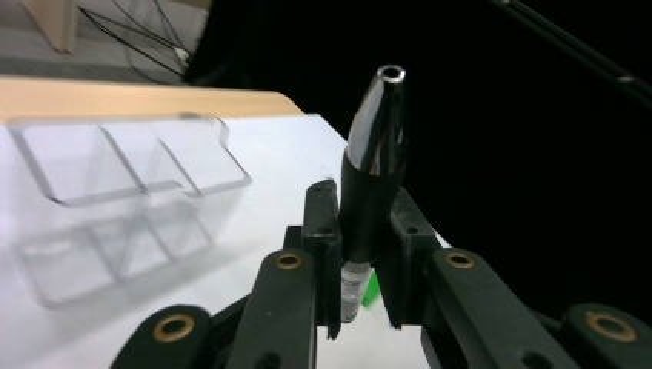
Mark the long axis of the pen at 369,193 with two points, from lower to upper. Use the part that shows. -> 347,322 and 391,64
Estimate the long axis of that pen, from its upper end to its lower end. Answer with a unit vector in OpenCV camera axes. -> (-0.04, 0.74, 0.67)
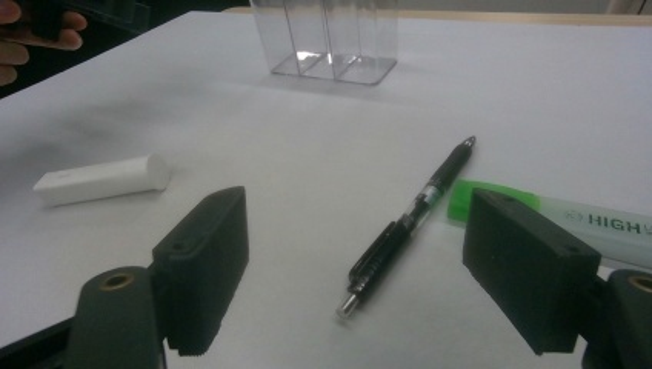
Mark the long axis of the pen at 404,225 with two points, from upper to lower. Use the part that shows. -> 475,137 and 335,309
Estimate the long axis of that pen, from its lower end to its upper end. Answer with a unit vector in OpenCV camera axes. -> (0.65, -0.59, 0.48)
